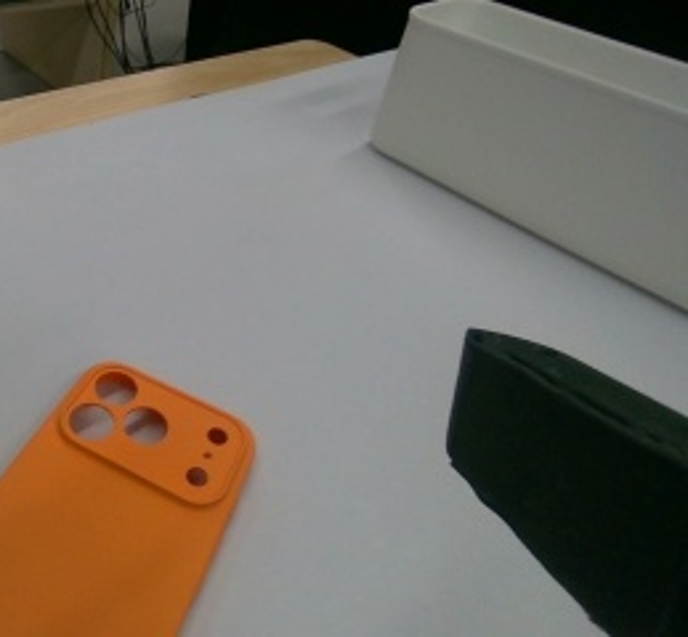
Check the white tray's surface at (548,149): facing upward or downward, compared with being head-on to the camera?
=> down
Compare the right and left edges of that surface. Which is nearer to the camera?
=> right
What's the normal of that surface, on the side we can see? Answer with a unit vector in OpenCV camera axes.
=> (-0.55, 0.42, -0.72)
